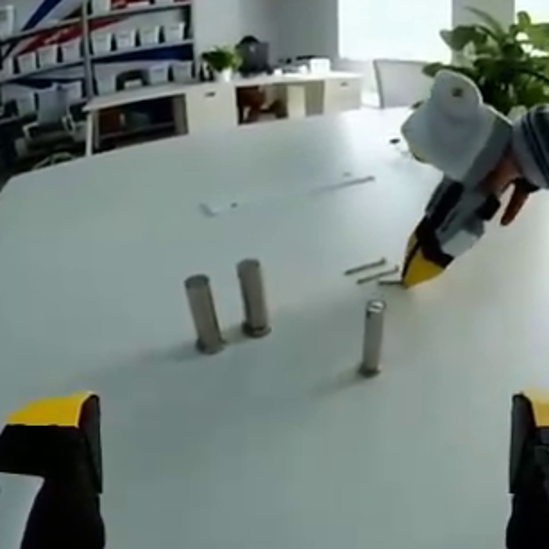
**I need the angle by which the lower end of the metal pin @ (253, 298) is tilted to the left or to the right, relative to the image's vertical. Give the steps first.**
Ends: lower (258, 337); upper (248, 259)
Result: Right by 7 degrees.

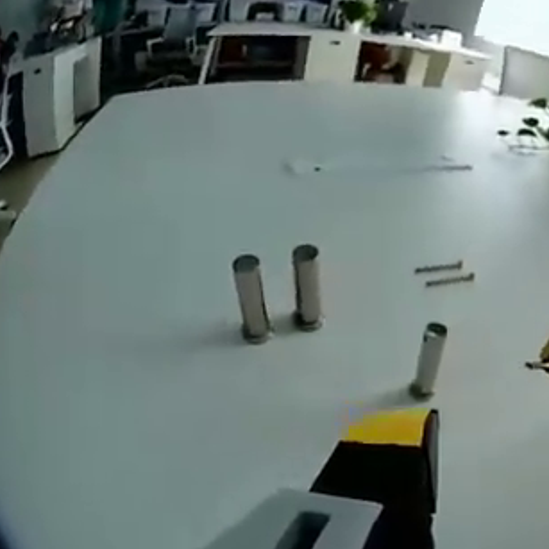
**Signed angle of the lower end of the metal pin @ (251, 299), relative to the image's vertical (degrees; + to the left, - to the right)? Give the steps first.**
Ends: lower (259, 342); upper (244, 255)
Result: -10

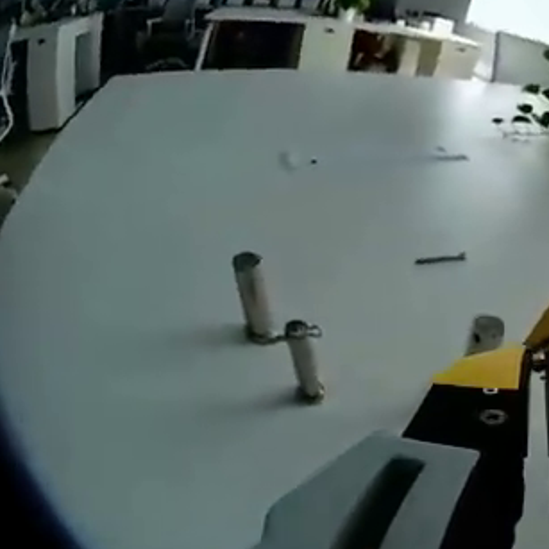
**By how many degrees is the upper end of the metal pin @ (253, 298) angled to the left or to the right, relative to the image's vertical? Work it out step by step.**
Ends: upper (245, 252); lower (263, 343)
Result: Left by 11 degrees.

